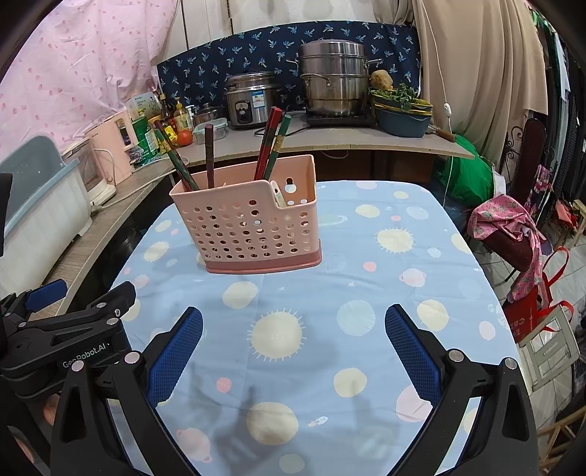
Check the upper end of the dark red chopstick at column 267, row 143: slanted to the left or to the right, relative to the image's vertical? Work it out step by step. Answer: Ends: upper column 277, row 107; lower column 257, row 180
Result: Right
